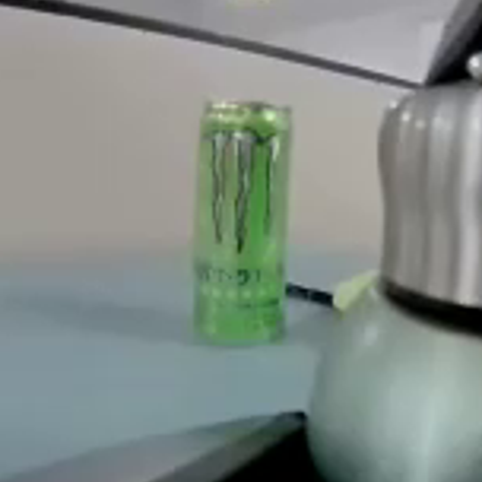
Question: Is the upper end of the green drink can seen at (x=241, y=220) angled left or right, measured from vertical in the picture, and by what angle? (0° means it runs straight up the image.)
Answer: 2 deg right.

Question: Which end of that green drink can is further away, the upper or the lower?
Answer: Lower.

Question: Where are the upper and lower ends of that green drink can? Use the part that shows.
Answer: (x=248, y=101) and (x=240, y=341)

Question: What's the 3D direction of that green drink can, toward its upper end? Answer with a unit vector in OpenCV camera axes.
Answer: [0.02, -0.98, -0.19]

